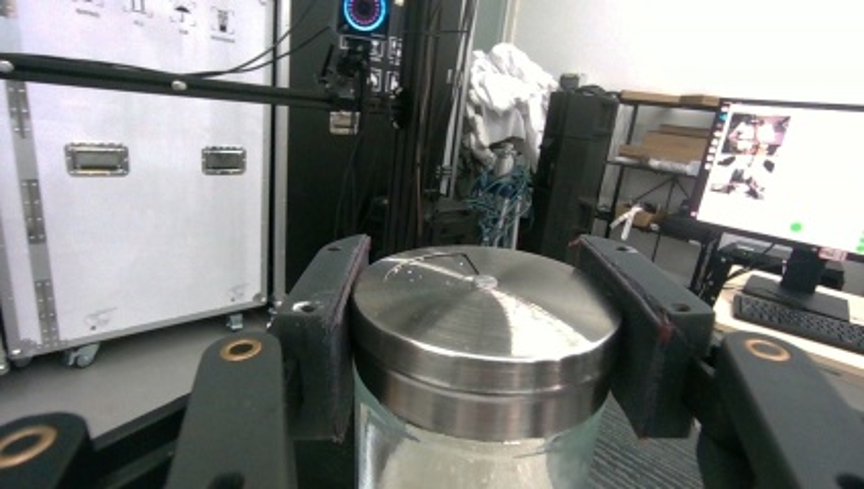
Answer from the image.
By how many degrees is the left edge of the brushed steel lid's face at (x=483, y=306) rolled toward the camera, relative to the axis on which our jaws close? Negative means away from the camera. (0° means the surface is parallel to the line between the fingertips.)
3
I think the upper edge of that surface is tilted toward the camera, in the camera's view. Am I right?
No.
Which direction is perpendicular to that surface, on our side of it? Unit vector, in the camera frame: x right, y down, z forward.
[0.05, -0.93, -0.36]
